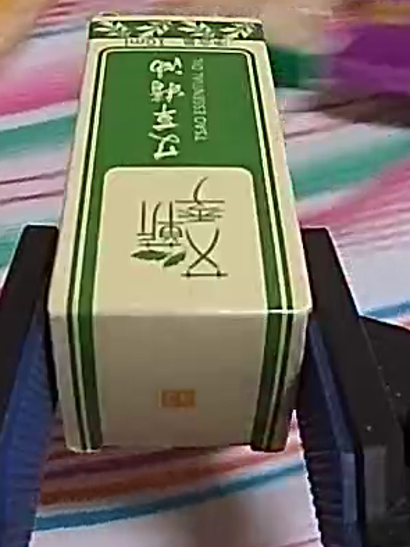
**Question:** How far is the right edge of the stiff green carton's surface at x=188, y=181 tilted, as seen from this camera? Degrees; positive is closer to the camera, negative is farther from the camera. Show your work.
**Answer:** Normal (right, down, forward): (0.03, -0.68, -0.73)
Result: -2

